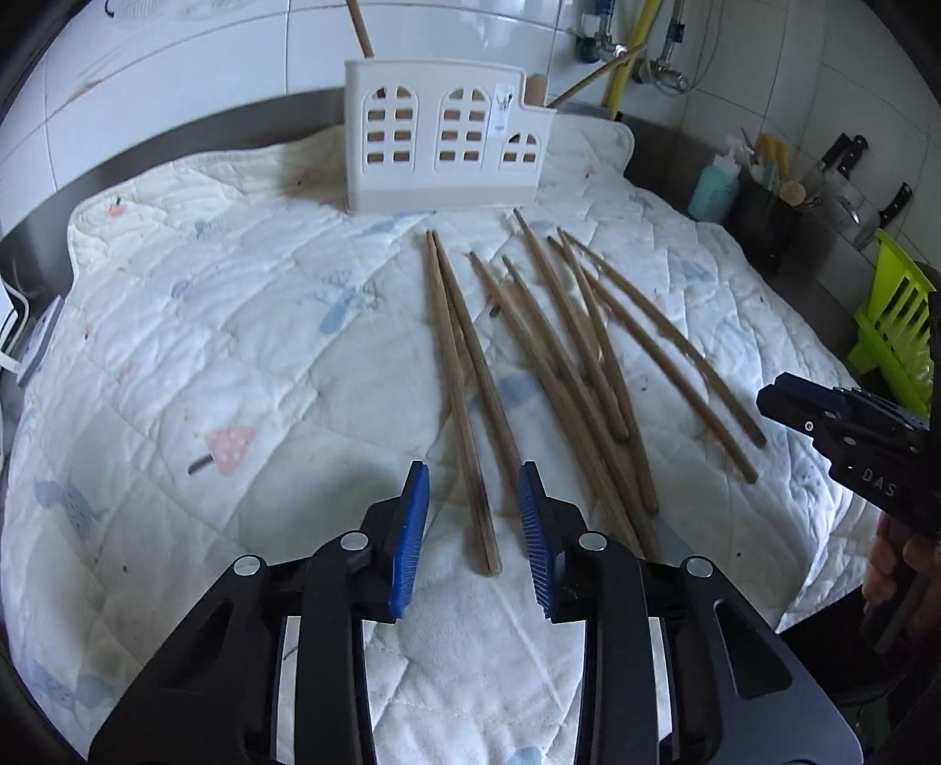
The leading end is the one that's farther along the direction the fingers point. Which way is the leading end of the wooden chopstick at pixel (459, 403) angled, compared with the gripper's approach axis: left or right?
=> left
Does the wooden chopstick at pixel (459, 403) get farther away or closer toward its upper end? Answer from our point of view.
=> farther away
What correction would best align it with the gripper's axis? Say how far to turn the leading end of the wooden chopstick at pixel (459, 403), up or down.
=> turn it 37 degrees down
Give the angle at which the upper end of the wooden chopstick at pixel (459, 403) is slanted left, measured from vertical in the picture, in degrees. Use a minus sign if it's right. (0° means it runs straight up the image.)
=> 11
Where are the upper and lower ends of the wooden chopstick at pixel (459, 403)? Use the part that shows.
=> (427, 231) and (493, 574)
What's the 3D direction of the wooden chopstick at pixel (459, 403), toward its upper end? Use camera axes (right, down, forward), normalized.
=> x=-0.17, y=-0.78, z=0.60
